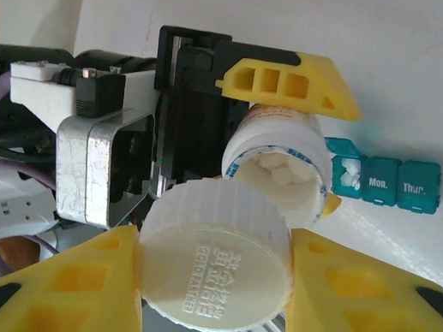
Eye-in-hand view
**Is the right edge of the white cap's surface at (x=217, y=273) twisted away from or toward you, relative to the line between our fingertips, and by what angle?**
toward me by 6 degrees

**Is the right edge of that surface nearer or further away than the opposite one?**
nearer

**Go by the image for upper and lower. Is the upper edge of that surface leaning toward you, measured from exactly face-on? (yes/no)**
yes

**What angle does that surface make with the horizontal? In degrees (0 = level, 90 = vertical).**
36 degrees

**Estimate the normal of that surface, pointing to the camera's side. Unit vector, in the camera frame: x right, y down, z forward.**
(-0.09, 0.48, -0.87)

